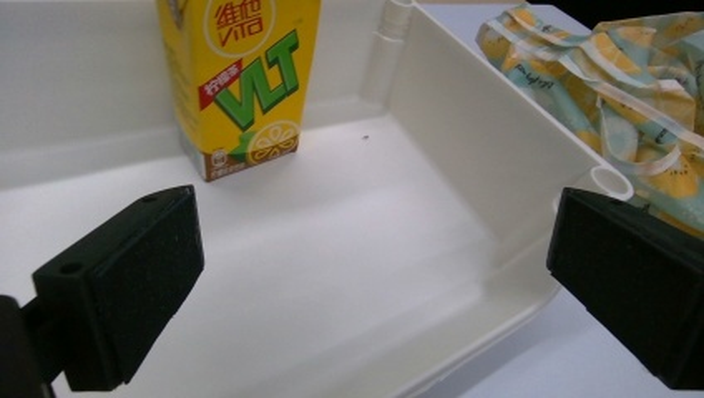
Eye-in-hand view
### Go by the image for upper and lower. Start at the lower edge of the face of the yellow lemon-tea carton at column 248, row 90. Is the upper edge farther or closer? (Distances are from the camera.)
closer

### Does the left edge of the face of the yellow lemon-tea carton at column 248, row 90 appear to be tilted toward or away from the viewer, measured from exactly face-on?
toward

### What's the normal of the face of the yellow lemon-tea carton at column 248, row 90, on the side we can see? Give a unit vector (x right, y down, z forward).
[0.57, 0.70, -0.42]

